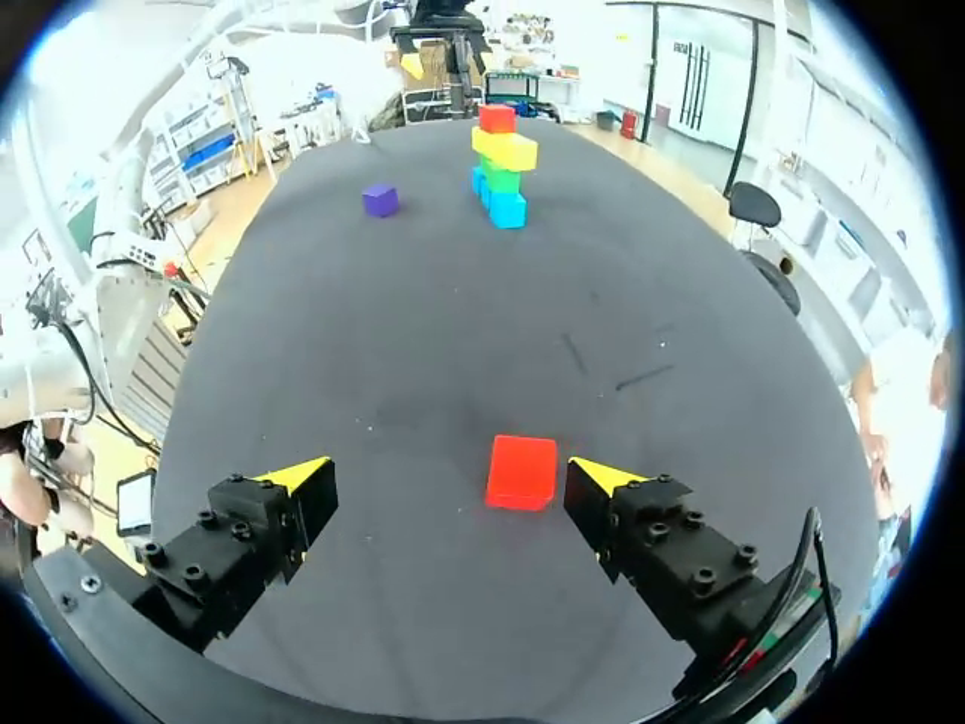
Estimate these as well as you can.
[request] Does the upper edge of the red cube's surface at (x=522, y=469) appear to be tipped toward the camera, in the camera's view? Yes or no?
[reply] No.
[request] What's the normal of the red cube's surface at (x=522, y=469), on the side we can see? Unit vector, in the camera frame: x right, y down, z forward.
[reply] [-0.01, -0.54, -0.84]
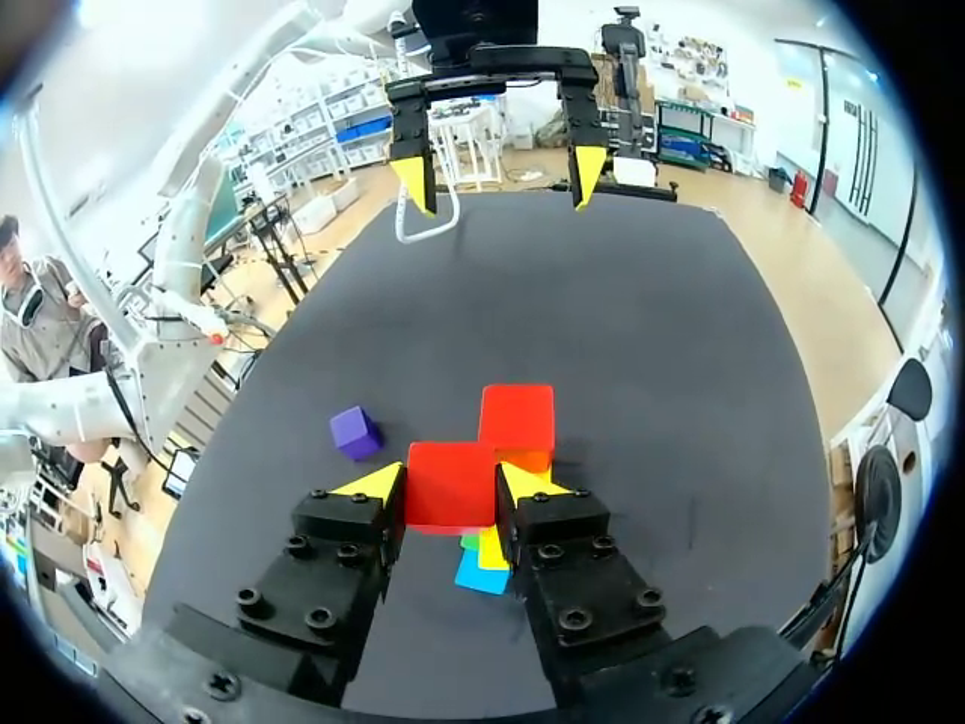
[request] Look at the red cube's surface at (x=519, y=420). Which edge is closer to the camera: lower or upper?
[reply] Lower.
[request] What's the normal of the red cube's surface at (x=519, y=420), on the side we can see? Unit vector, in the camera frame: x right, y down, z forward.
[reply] [-0.13, -0.62, -0.77]
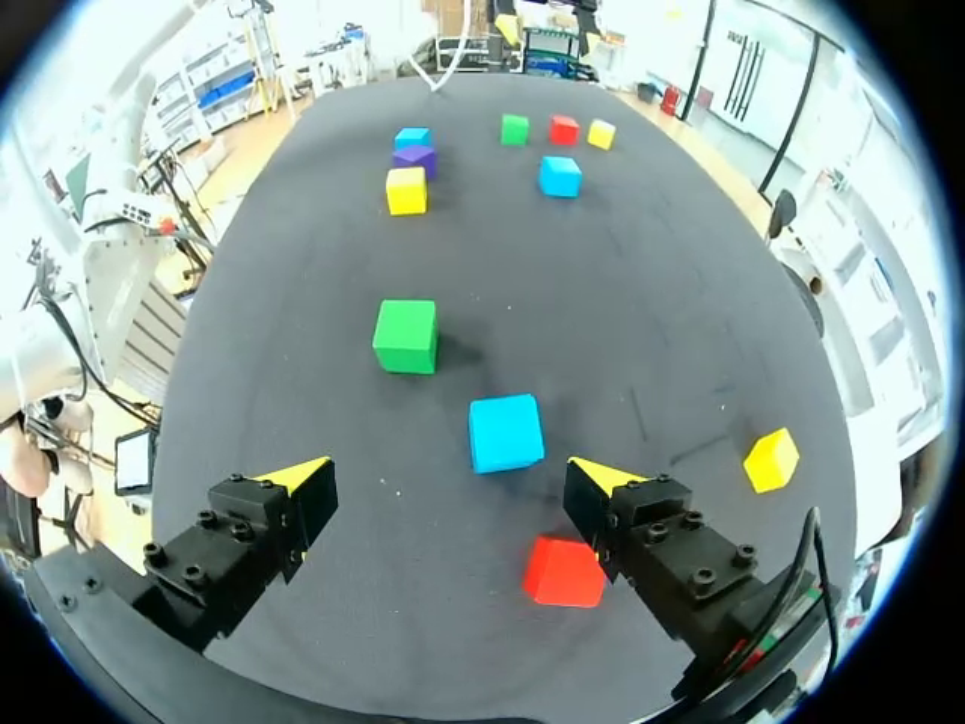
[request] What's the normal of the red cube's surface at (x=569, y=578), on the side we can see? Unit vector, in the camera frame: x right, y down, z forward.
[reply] [0.03, -0.43, -0.90]
